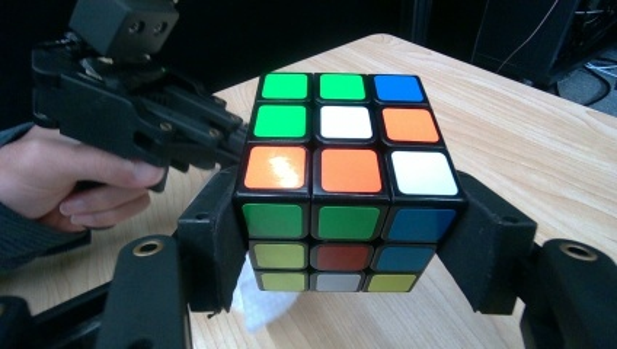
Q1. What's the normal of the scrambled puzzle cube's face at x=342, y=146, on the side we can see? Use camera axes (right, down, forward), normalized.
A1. (-0.01, -0.64, -0.77)

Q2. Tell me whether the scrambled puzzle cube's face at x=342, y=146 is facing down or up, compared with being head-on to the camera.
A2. Up

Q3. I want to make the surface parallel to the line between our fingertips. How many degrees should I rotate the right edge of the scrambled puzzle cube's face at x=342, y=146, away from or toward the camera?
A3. Turn it away from the camera by 1°

